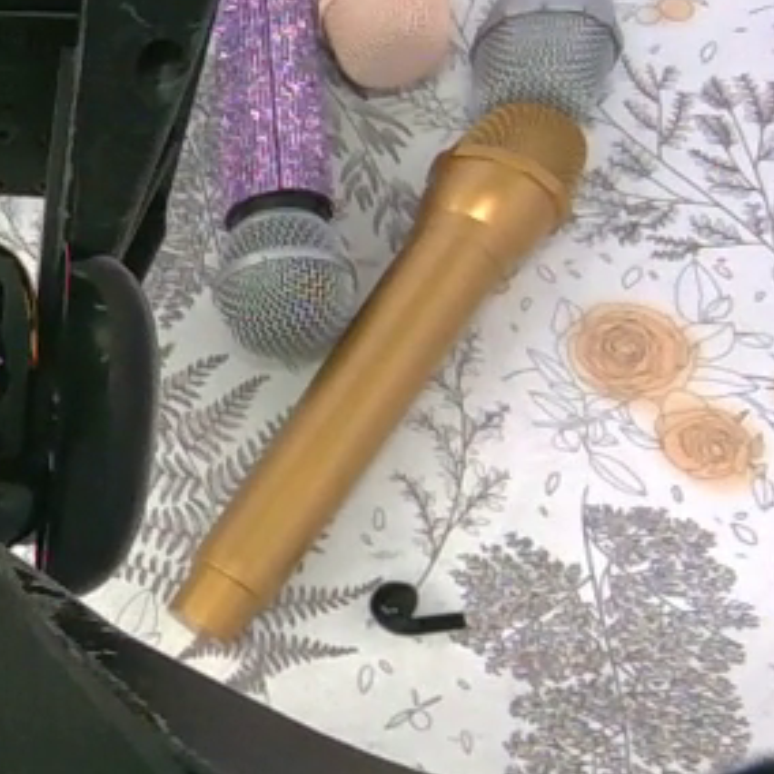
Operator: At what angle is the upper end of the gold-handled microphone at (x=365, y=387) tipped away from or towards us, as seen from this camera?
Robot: Away by 22°
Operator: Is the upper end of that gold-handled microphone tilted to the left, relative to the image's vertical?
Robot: No
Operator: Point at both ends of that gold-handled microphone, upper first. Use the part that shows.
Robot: (x=556, y=110) and (x=196, y=631)
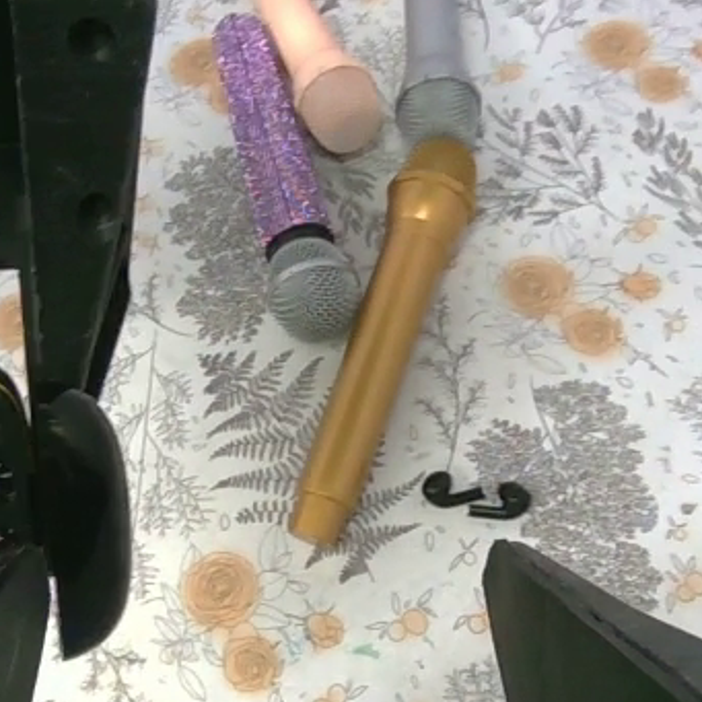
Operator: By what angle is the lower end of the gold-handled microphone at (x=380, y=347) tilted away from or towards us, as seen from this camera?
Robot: Towards by 24°
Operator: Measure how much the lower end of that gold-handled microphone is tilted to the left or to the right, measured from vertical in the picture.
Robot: Left by 19°
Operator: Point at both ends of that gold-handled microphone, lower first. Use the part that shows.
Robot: (x=312, y=542) and (x=451, y=139)
